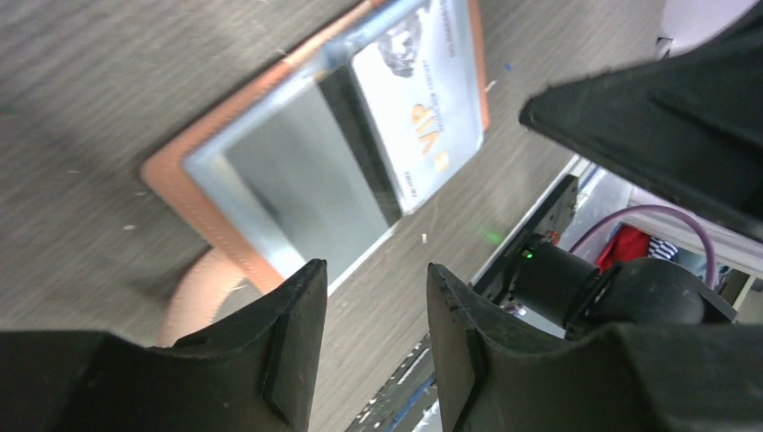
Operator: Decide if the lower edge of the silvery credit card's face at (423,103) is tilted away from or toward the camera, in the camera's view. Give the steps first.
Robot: Normal (right, down, forward): x=0.65, y=0.42, z=-0.63
Result: away
